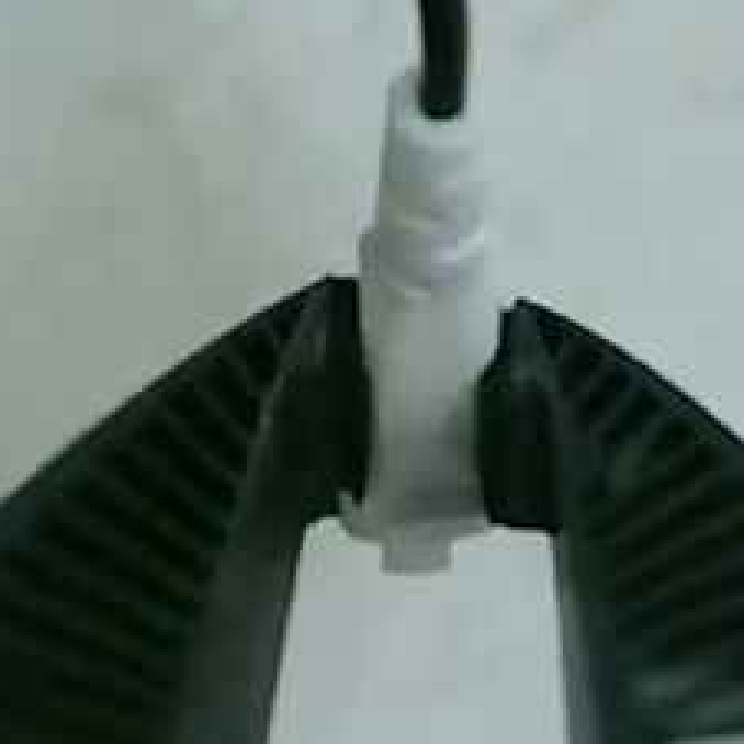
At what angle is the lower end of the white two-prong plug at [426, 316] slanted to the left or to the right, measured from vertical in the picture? 3 deg to the left
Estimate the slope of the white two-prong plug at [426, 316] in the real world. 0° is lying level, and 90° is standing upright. 51 deg
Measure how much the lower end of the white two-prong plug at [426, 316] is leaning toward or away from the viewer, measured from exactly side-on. 33 deg away from the viewer
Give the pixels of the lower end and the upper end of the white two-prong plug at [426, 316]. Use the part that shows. [414, 572] and [438, 71]
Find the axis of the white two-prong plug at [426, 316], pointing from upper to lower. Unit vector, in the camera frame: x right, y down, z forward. [-0.02, 0.83, 0.56]
